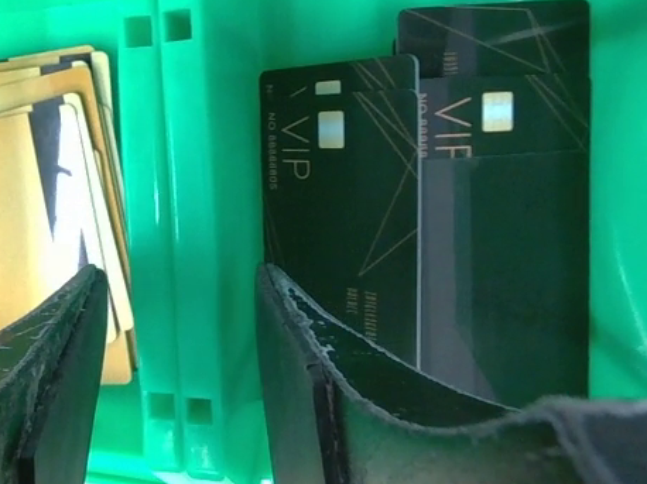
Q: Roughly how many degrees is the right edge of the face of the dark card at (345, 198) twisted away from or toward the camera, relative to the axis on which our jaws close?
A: toward the camera by 23°
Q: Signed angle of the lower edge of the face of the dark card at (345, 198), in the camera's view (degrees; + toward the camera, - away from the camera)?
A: -7
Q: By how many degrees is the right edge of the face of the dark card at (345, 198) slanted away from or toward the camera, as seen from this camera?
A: toward the camera by 9°
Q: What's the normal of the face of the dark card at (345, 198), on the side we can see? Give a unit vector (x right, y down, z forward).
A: (-0.18, 0.19, -0.97)
